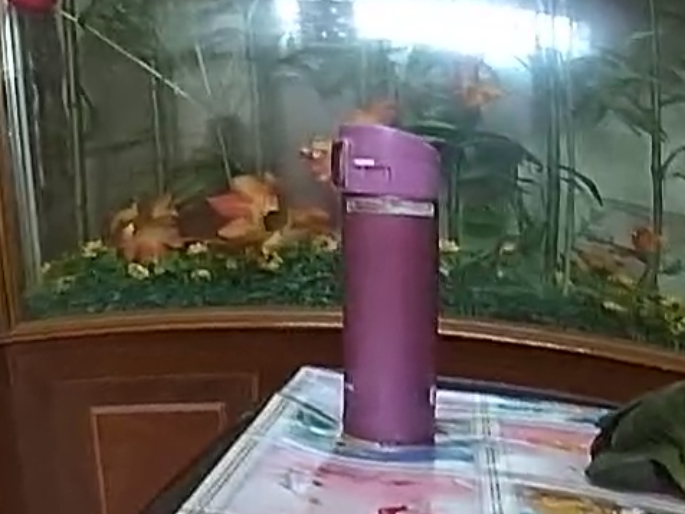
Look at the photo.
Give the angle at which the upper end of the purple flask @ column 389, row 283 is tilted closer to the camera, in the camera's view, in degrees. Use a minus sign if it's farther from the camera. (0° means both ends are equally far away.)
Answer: 6
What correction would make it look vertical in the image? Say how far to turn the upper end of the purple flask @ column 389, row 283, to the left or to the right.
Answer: 0 deg
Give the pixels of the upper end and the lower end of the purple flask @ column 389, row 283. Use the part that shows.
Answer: column 386, row 124 and column 388, row 444
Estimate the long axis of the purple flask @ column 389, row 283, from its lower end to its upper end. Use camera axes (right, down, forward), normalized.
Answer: [0.00, -1.00, -0.07]
